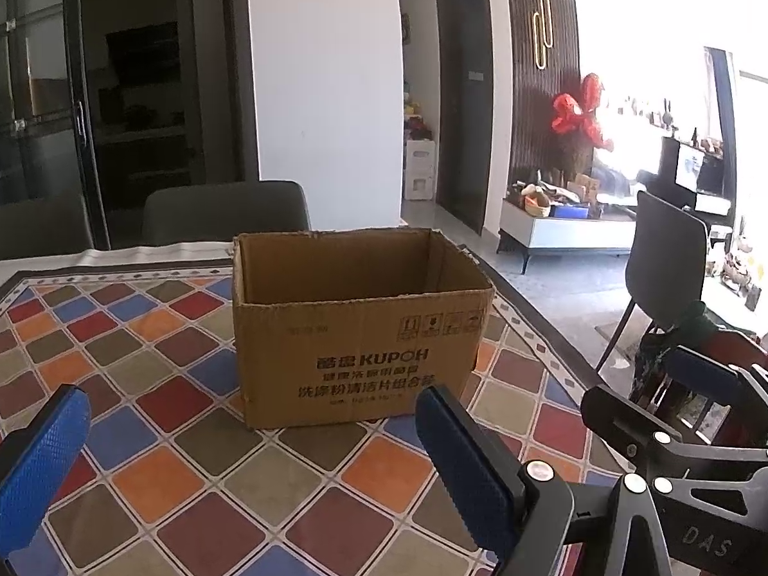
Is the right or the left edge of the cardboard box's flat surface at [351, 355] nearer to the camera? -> Left
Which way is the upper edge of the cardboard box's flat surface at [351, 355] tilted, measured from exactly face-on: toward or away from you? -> Toward
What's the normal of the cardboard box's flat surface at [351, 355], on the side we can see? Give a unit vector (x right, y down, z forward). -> [0.28, 0.50, -0.82]
